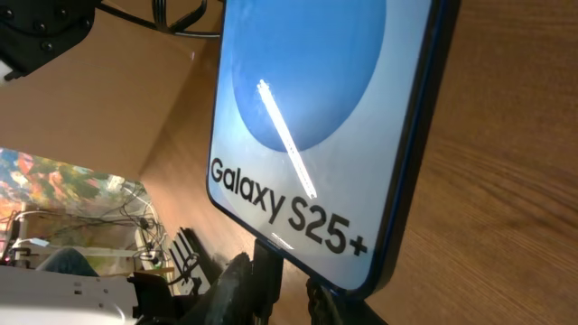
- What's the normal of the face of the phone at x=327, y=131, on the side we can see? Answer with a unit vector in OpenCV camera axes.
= [-0.70, 0.01, -0.72]
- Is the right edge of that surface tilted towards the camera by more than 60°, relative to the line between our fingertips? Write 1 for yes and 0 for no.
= 0
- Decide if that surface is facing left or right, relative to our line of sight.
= left
